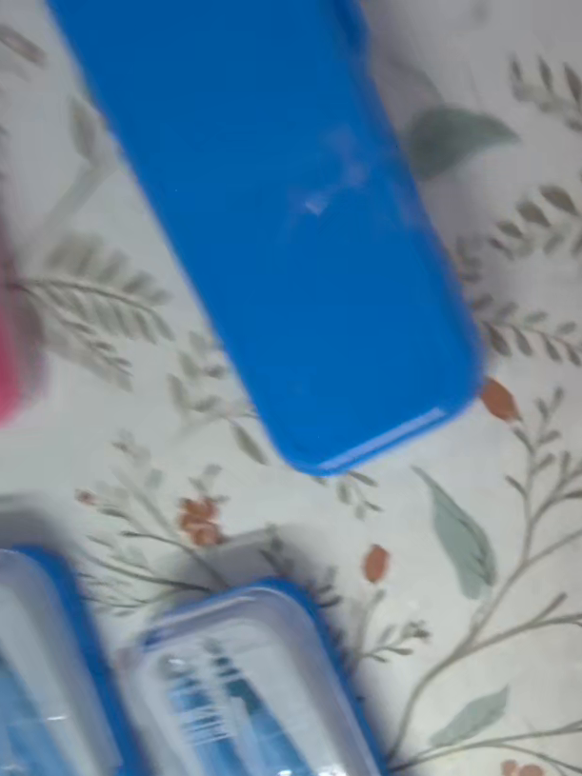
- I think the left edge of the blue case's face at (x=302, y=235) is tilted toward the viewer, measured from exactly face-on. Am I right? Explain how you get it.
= Normal (right, down, forward): [-0.51, 0.09, -0.85]
Result: no
